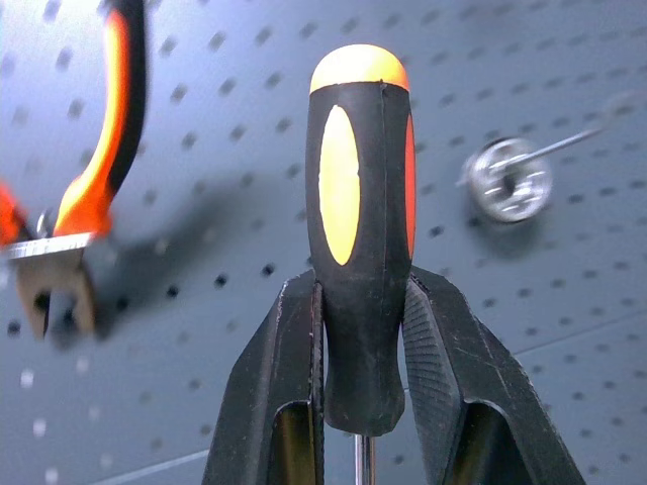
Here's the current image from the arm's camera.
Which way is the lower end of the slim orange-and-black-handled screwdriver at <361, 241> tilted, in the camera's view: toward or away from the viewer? Away.
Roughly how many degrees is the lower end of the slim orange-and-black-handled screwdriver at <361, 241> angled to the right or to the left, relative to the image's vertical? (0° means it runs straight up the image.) Right by 2 degrees.
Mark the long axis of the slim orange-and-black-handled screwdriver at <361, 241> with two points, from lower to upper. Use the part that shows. <367, 436> and <354, 45>
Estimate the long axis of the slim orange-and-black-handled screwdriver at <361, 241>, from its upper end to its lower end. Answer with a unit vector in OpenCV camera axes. [0.04, 0.99, 0.12]
